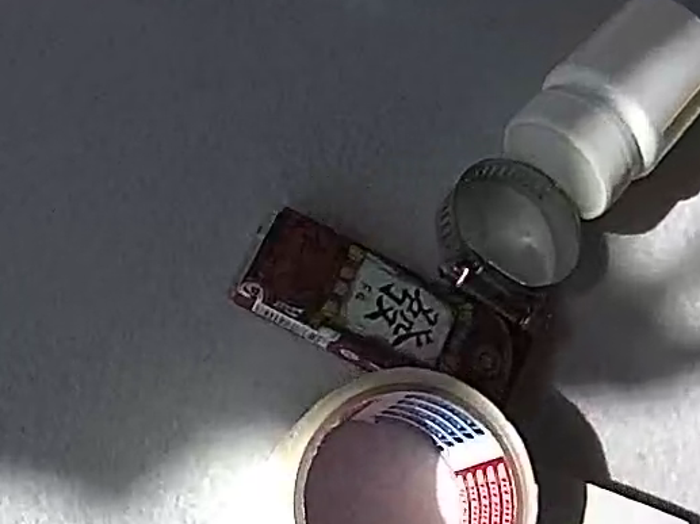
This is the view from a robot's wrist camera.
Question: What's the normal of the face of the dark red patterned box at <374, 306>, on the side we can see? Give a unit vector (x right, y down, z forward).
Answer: [0.23, -0.33, -0.92]

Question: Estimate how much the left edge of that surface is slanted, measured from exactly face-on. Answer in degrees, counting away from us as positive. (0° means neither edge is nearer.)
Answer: -15

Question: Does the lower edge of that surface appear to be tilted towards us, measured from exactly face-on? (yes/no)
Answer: yes

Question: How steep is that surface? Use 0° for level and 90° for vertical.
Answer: 1°

